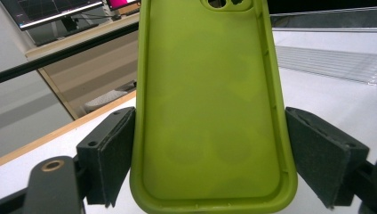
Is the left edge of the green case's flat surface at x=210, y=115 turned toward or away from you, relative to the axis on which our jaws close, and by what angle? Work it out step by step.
Normal (right, down, forward): (-0.01, -0.19, -0.98)
Line between the fingertips: (1.00, 0.00, 0.00)
Result: 0°
